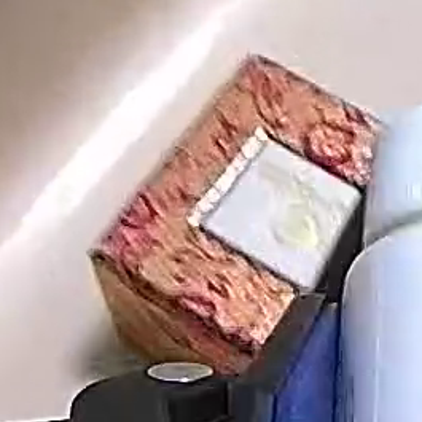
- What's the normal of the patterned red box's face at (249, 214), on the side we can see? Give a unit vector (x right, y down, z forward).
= x=-0.13, y=-0.47, z=-0.87
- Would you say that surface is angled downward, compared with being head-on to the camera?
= Nope.
